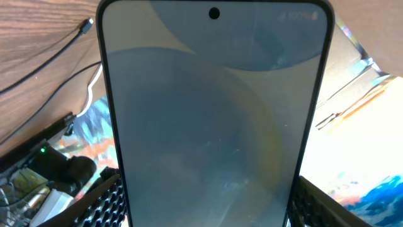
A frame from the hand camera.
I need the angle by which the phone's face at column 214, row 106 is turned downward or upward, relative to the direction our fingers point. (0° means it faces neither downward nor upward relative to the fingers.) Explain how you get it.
Normal (right, down, forward): (-0.05, 0.37, -0.93)
Fingers: (0.01, -0.44, 0.90)
Result: upward by 4 degrees

